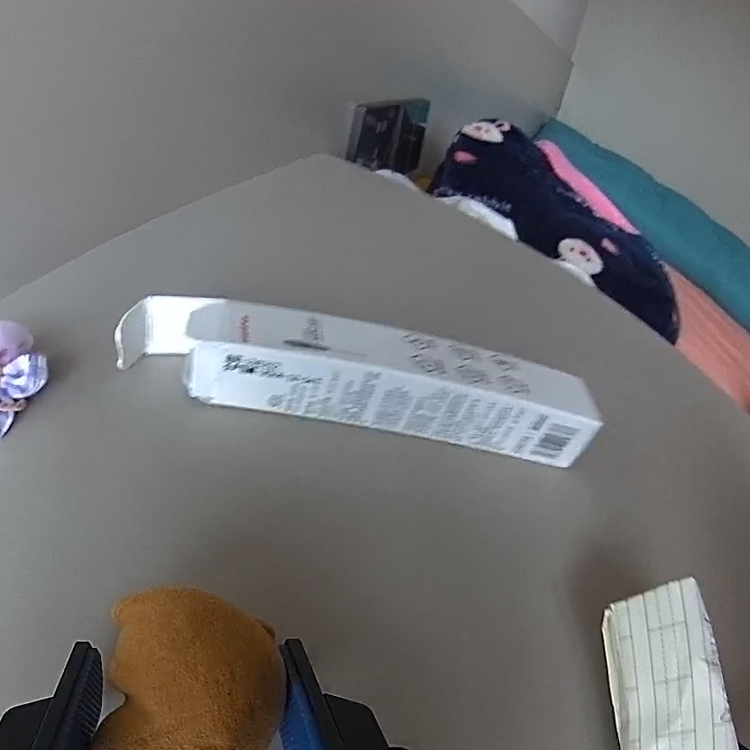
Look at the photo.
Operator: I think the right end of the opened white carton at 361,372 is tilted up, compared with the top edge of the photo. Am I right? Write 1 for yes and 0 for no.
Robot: 0
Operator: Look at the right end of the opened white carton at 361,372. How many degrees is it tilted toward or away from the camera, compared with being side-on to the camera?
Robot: 17 deg away
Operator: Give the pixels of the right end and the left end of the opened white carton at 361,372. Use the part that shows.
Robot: 598,434 and 115,335
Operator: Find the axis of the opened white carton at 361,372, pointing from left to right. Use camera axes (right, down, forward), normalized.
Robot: (0.95, 0.18, 0.27)
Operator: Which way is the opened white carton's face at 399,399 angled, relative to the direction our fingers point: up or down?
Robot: down
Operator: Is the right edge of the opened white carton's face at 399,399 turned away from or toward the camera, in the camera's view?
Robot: away
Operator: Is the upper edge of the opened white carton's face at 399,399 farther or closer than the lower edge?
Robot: closer
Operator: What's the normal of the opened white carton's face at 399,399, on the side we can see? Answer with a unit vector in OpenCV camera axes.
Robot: (0.15, 0.60, -0.78)
